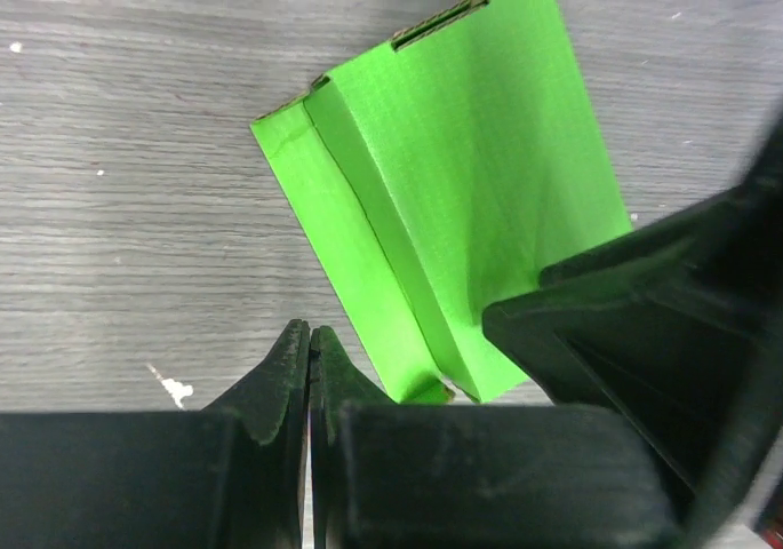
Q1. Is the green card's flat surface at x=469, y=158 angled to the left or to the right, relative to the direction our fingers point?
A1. Right

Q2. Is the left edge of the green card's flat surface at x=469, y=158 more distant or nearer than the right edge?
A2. Nearer

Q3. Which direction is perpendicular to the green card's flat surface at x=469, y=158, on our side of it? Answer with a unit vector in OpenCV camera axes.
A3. (0.33, 0.17, -0.93)

